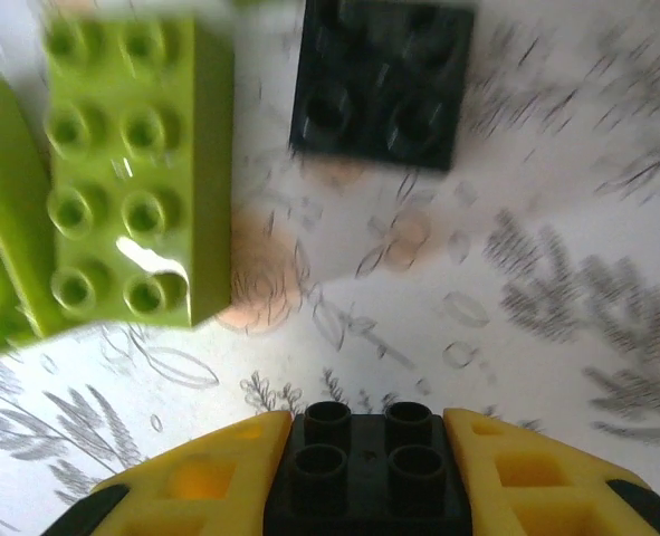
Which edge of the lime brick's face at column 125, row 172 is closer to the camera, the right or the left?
the right edge
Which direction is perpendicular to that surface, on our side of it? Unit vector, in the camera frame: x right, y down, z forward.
[-0.15, 0.16, -0.97]
